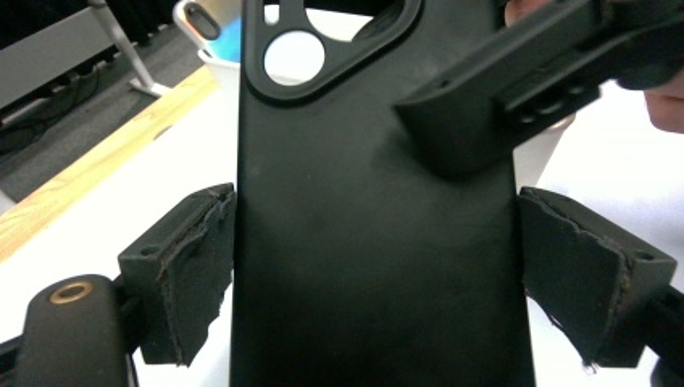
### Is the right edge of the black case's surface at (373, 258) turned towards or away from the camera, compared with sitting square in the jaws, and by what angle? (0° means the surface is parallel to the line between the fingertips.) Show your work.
Normal (right, down, forward): [-0.11, -0.17, -0.98]
Line between the fingertips: [1.00, 0.00, 0.00]
Result: 6 degrees towards

